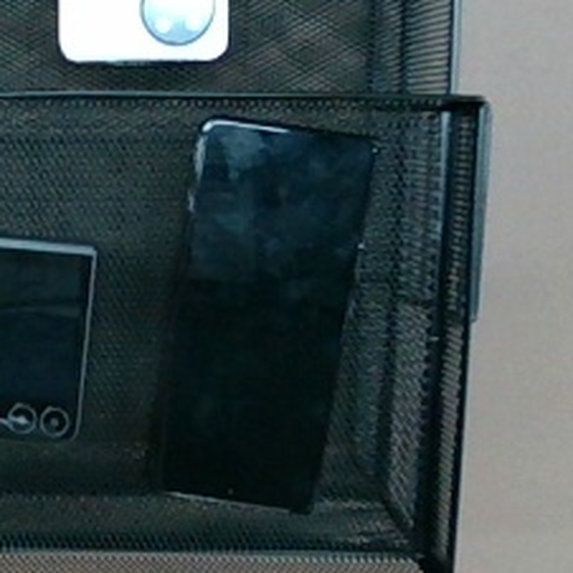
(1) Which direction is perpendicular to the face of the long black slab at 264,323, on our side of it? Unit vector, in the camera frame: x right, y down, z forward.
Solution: [0.12, 0.20, -0.97]
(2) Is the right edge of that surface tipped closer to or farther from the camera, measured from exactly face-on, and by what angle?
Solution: Farther by 6°.
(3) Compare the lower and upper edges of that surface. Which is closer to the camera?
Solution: Upper.
